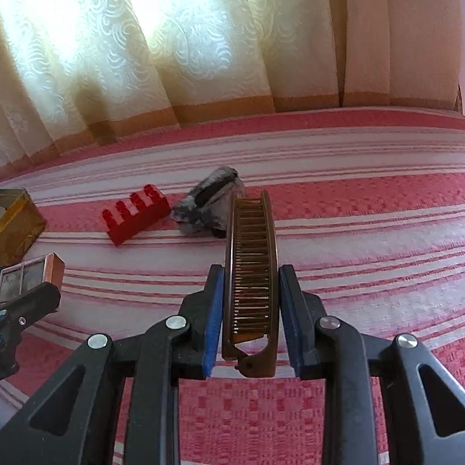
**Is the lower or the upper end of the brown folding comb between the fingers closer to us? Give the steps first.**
Ends: upper (253,190); lower (249,377)
Axis, lower to upper (right, down, forward): x=0.07, y=-0.81, z=0.59
Result: Lower.

